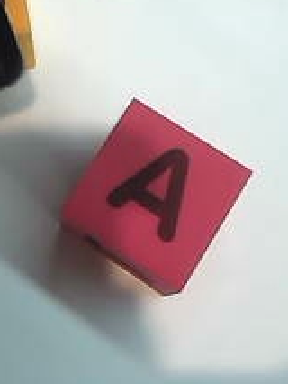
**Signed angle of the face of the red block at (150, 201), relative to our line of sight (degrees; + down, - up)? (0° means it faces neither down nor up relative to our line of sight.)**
-7

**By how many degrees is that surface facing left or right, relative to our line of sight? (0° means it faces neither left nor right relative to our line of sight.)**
7 deg right

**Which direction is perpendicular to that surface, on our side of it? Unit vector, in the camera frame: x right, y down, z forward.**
x=0.11, y=-0.14, z=-0.98

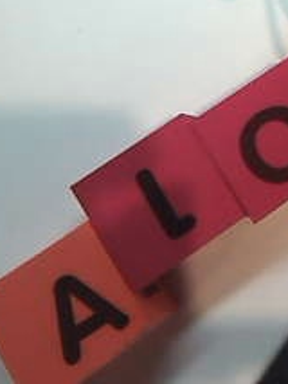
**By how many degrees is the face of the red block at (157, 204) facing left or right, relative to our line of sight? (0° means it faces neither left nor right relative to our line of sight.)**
12 deg left

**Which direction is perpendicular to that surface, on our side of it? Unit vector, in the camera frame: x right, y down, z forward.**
x=-0.22, y=0.01, z=-0.98

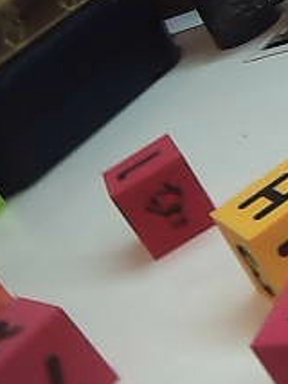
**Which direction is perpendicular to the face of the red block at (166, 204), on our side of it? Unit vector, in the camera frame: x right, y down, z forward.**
x=0.12, y=0.29, z=-0.95

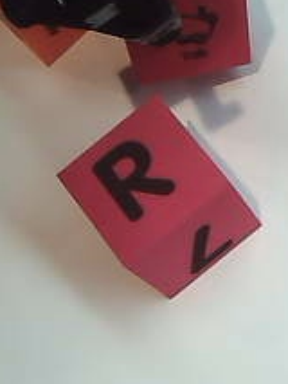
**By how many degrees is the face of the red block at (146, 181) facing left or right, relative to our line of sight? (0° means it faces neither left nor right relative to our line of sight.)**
23 deg left

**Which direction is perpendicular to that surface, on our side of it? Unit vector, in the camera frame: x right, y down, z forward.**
x=-0.37, y=-0.35, z=-0.86

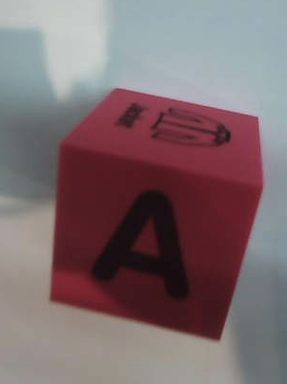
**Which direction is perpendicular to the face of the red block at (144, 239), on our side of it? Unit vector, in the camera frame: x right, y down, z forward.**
x=-0.20, y=0.47, z=-0.86

